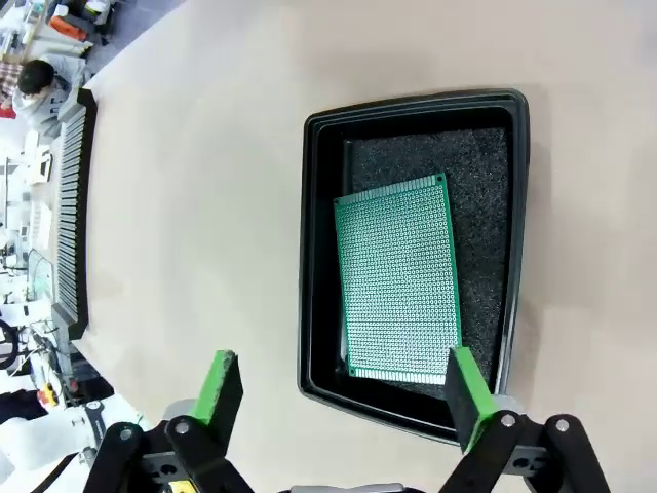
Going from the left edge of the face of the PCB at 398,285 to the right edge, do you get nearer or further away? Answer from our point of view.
nearer
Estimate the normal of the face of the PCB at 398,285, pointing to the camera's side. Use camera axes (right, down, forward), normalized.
(-0.59, 0.03, -0.80)
